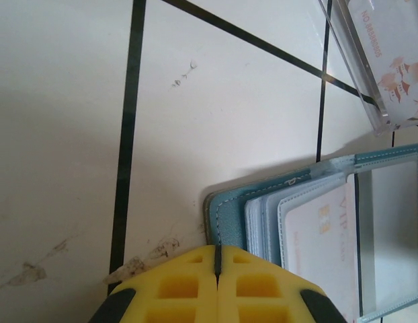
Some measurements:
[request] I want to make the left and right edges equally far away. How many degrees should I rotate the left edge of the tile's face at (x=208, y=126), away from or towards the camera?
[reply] Turn it 36 degrees away from the camera.
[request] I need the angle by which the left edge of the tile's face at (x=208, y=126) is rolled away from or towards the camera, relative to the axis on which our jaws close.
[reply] 38 degrees towards.
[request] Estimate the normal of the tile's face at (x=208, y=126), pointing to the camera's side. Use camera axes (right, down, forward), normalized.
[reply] x=0.59, y=0.02, z=-0.81
